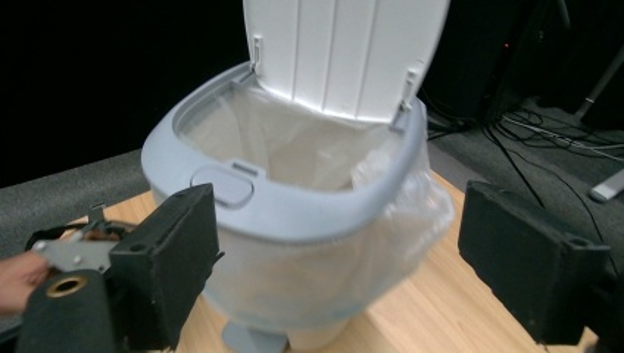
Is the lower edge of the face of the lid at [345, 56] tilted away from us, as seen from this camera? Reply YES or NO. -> YES
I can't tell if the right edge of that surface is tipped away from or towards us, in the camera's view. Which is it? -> Towards us
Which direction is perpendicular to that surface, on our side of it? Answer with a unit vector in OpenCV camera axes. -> [-0.38, 0.56, -0.73]
